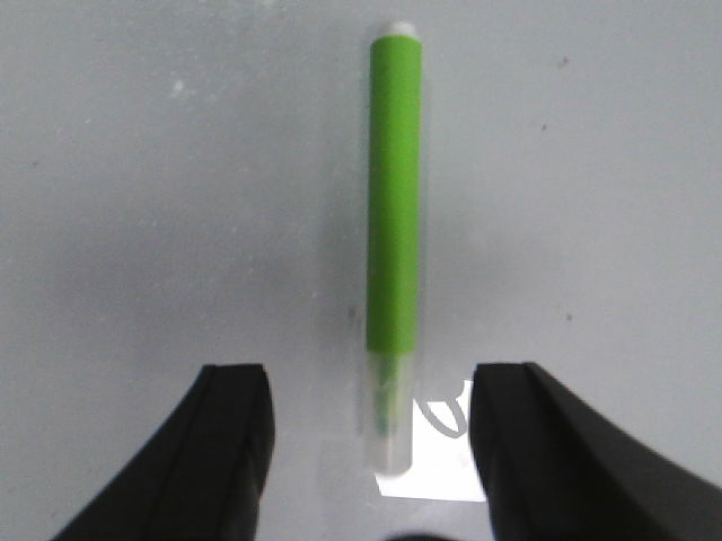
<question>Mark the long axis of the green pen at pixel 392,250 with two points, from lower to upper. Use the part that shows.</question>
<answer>388,474 and 397,23</answer>
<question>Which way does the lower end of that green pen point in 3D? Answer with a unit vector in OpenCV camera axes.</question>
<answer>[-0.02, 1.00, 0.09]</answer>
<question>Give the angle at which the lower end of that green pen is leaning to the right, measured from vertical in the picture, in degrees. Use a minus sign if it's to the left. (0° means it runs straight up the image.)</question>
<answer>-1</answer>
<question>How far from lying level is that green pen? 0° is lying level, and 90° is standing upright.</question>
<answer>4°.</answer>
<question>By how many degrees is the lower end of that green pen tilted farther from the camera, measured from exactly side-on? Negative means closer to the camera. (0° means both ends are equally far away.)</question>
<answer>3</answer>
